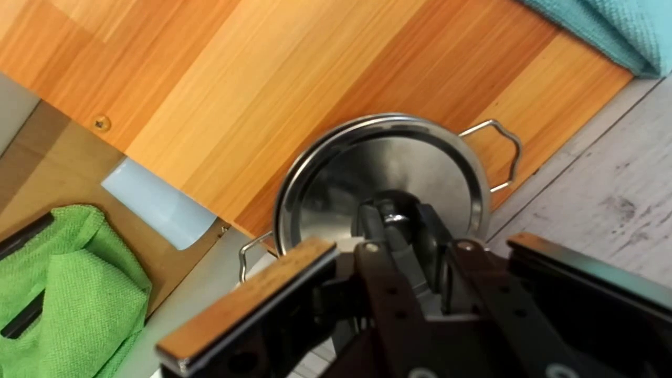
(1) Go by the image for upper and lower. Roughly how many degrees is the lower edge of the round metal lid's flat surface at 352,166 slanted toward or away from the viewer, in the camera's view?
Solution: away from the viewer by 15 degrees
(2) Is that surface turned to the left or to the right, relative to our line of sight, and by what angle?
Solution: to the right by 8 degrees
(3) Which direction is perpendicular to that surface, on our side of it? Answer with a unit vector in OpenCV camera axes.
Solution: [0.09, 0.31, -0.95]
